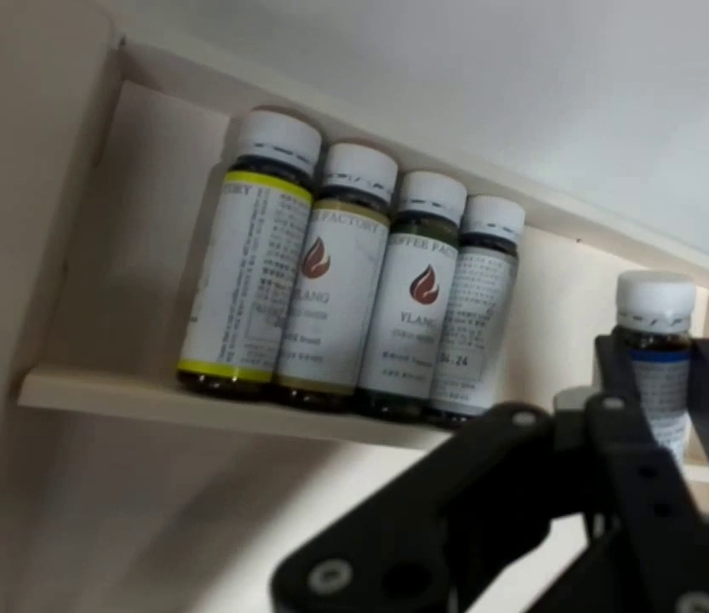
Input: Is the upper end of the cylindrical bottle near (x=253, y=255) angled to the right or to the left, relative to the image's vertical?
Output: Right
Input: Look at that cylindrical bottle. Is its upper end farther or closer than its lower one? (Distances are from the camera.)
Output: Farther
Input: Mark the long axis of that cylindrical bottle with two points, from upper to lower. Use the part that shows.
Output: (x=287, y=115) and (x=220, y=395)
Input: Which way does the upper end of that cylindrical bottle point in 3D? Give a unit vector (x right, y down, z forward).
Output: x=0.18, y=-0.96, z=0.21
